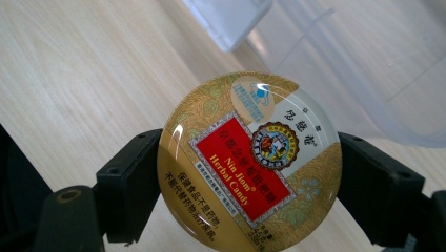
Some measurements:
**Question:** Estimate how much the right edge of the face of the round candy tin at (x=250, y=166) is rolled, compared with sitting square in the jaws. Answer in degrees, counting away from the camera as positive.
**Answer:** 0

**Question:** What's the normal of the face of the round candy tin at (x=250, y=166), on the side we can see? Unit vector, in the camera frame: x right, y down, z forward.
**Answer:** (0.01, 0.00, -1.00)

